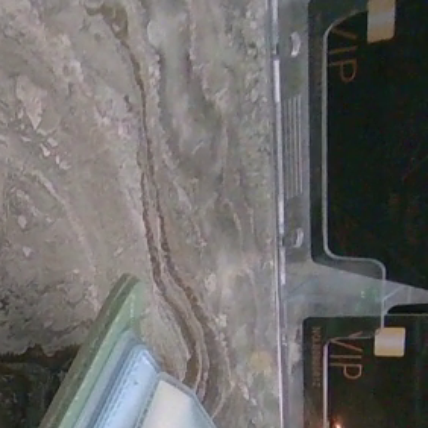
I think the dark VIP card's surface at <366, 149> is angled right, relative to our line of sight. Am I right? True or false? false
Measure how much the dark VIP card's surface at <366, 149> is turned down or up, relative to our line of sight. down by 9 degrees
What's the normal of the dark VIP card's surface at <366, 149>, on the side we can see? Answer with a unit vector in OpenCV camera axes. x=-0.65, y=0.20, z=-0.74
